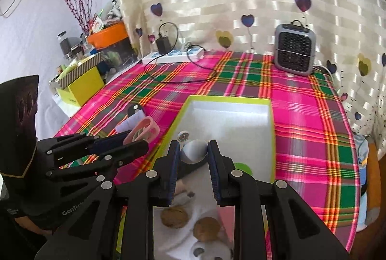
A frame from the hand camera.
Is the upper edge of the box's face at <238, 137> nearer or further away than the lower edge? further away
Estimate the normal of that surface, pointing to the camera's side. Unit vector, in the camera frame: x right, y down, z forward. x=-0.20, y=-0.65, z=-0.74
